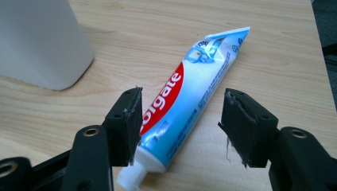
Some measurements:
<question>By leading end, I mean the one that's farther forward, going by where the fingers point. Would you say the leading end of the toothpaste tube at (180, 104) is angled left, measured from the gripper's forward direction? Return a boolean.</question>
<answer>False</answer>
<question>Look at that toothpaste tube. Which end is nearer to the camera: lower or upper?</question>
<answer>Lower</answer>
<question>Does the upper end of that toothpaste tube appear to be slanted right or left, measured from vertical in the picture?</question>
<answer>Right</answer>
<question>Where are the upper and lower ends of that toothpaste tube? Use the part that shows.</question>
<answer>(233, 18) and (127, 190)</answer>
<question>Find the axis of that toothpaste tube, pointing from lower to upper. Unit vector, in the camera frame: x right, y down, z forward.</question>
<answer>[0.49, -0.72, 0.49]</answer>
